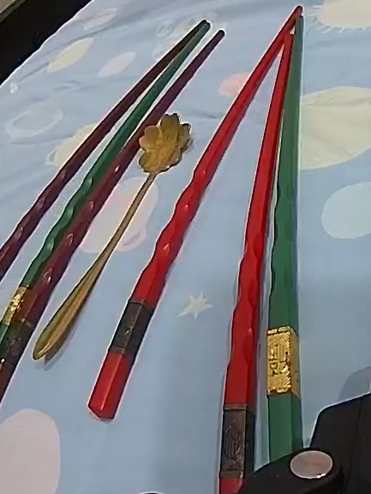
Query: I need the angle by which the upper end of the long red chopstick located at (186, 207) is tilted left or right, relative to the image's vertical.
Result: 26° right.
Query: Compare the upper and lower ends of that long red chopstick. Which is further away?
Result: Upper.
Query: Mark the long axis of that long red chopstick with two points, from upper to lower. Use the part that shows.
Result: (300, 7) and (98, 417)
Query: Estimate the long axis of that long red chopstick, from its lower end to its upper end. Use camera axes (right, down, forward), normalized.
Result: [0.36, -0.78, 0.51]
